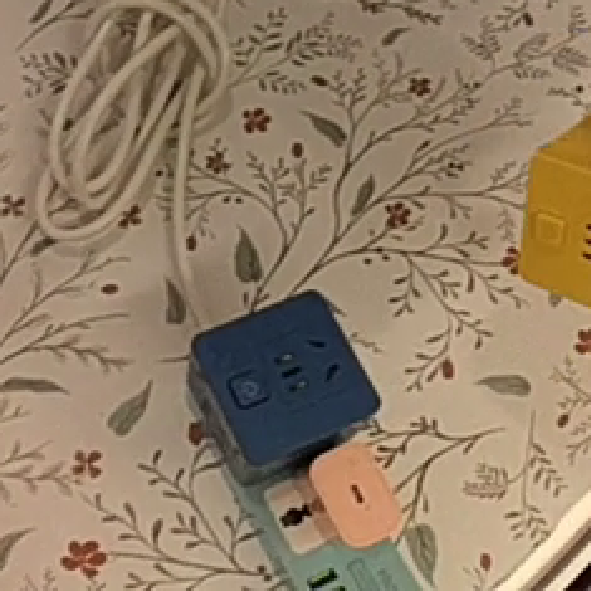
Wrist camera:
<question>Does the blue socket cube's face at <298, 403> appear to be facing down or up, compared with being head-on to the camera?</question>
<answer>up</answer>
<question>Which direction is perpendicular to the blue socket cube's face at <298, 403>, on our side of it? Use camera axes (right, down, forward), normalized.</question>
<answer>x=0.13, y=-0.36, z=-0.92</answer>
